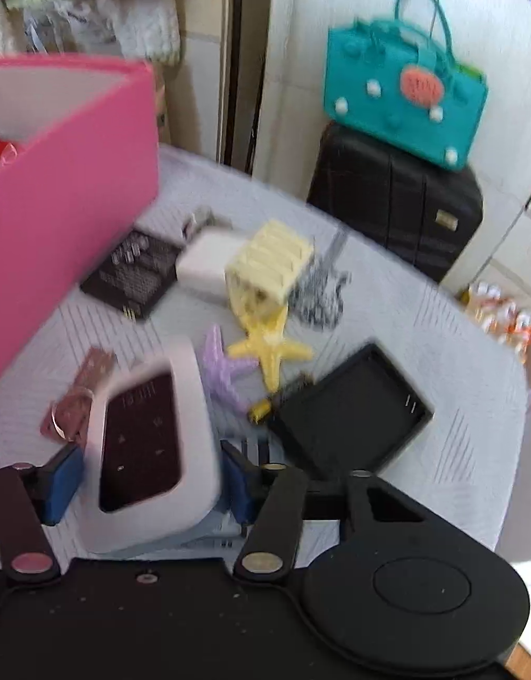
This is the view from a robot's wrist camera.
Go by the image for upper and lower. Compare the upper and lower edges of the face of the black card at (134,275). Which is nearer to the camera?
The lower edge.
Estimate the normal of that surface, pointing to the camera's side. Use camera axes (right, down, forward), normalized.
[0.18, -0.47, -0.86]
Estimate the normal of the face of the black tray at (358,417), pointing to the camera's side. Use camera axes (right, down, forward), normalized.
[0.23, -0.51, -0.83]
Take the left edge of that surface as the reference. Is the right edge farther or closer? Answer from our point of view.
Farther.
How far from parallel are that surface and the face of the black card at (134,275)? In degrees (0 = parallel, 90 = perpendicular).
4 deg.
